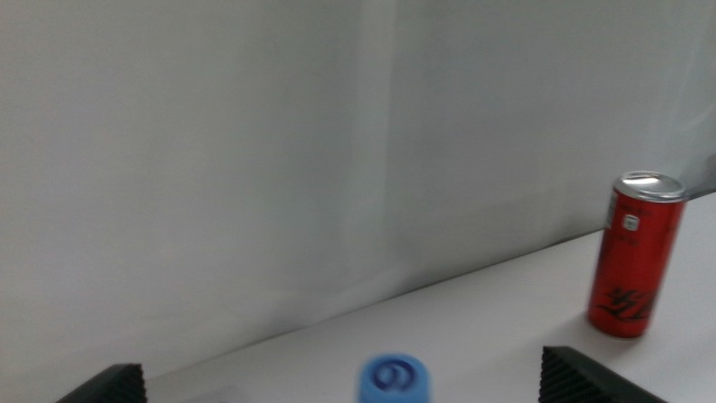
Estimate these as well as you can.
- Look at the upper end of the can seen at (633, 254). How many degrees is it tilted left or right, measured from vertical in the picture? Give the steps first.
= Ends: upper (655, 172); lower (613, 335)
Result: right by 14°
